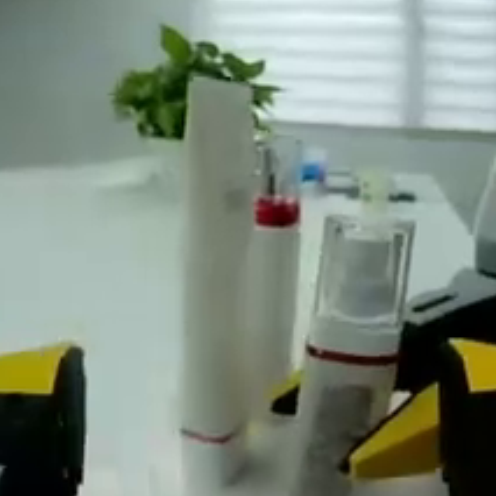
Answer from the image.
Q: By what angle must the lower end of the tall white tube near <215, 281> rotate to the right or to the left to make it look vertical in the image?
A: turn it right by 2°
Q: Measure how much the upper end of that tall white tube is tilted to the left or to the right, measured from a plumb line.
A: 0°
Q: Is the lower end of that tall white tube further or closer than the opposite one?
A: further
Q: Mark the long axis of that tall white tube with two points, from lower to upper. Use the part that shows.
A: <210, 480> and <224, 79>
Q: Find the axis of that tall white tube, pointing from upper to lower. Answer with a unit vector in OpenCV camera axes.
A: (-0.05, 0.97, 0.24)
